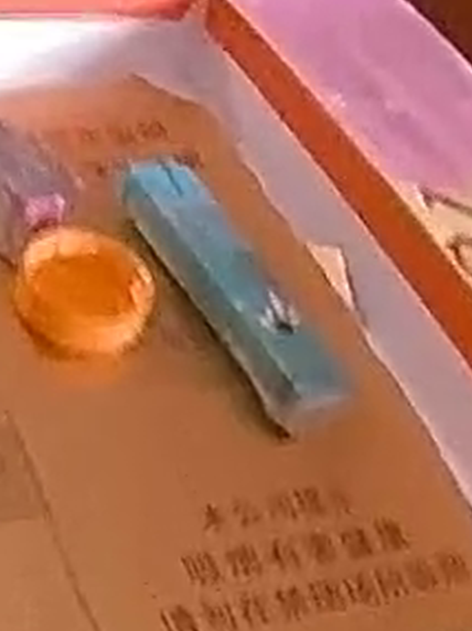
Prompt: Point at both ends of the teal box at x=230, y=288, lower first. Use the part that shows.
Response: x=320, y=420 and x=136, y=158

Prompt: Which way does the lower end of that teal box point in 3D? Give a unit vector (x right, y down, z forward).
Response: [0.49, 0.70, -0.52]

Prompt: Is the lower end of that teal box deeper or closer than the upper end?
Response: Closer.

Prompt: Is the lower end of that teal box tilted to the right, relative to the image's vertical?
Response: Yes.

